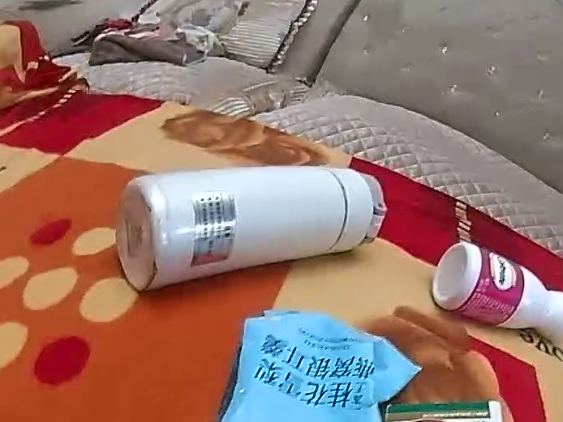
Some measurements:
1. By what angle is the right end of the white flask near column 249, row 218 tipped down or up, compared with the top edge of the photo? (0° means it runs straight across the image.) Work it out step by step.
Ends: right column 384, row 208; left column 115, row 244
Result: 8° up.
